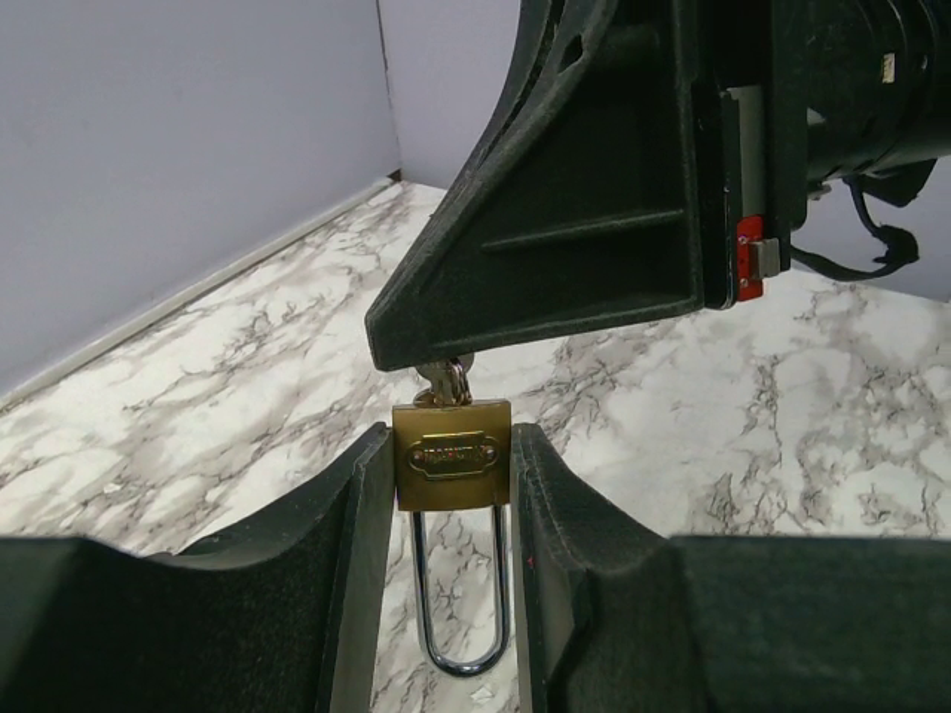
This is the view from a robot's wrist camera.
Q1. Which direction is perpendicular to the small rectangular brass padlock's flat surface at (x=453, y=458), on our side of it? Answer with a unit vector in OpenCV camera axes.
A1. (0.06, 0.01, -1.00)

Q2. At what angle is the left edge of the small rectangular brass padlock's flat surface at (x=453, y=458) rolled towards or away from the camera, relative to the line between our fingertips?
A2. Towards the camera by 4 degrees.

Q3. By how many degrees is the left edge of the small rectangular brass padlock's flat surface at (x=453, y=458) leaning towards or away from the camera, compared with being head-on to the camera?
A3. Towards the camera by 1 degree.

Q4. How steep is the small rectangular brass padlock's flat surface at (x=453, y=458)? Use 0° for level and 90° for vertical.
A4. 52 degrees.

